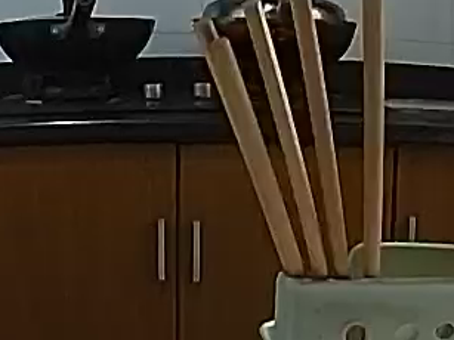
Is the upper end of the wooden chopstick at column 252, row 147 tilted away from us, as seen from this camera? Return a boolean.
False

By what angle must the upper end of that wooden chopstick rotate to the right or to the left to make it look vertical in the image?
Turn it right by 19 degrees

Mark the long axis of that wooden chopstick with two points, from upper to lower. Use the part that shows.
column 206, row 20 and column 295, row 276

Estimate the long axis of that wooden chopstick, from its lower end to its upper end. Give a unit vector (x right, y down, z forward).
(-0.29, -0.81, -0.51)

